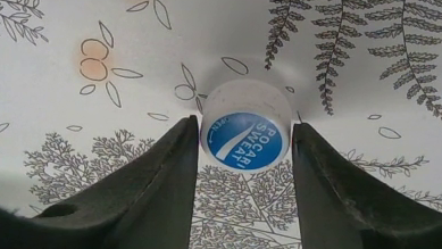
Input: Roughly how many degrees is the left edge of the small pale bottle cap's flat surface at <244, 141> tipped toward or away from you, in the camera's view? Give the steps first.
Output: Normal (right, down, forward): x=-0.09, y=0.60, z=-0.80
Result: away by 4 degrees
